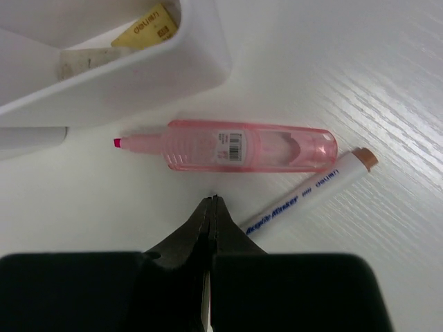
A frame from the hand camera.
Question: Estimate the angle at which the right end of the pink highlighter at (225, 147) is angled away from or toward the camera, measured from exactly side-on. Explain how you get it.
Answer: Ends: right (337, 150); left (114, 144)
Axis, left to right (right, down, forward): x=0.99, y=0.04, z=-0.16
Result: Toward by 10°

